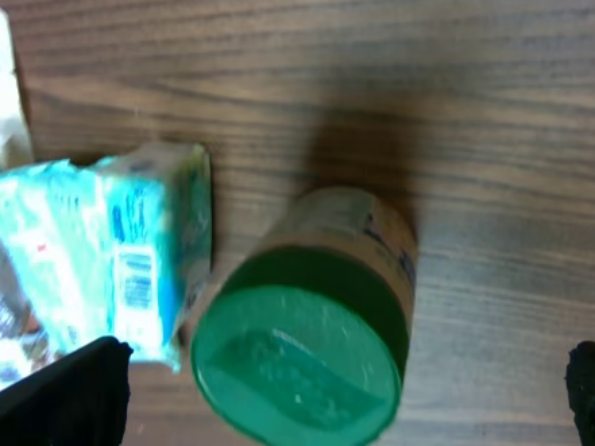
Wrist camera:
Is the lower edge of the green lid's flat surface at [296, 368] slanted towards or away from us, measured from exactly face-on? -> away
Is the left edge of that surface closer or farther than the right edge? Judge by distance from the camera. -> farther
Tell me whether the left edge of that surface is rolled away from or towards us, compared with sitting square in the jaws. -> away
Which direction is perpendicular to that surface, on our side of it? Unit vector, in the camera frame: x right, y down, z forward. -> (-0.28, 0.38, -0.88)
